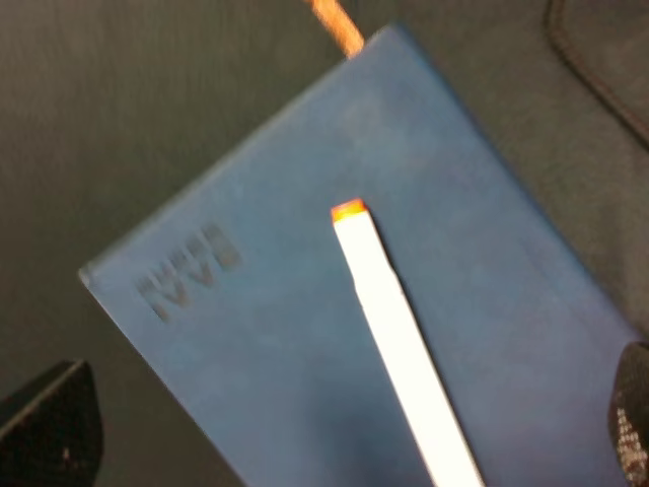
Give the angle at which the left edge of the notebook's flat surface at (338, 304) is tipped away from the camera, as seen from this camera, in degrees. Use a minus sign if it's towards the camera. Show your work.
Normal (right, down, forward): x=-0.06, y=0.07, z=-1.00
Result: 2
